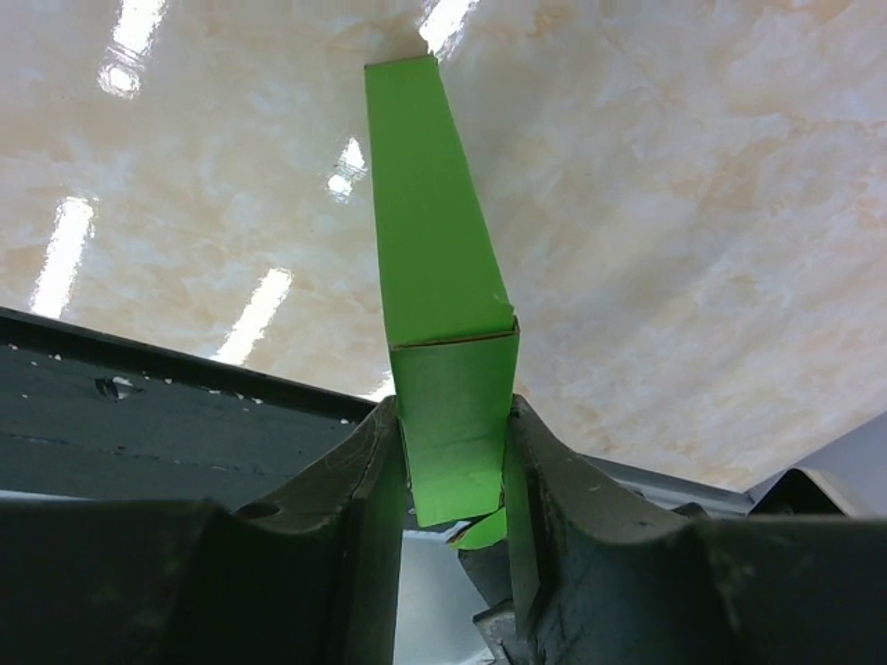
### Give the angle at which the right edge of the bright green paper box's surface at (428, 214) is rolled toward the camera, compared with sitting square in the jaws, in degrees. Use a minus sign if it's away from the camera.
0

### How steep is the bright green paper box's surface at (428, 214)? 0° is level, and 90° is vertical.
88°

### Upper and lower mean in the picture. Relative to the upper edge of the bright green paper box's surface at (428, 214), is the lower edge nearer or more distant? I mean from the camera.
nearer

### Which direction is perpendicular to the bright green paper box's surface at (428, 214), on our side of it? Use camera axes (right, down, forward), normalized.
x=-0.03, y=-0.64, z=-0.76

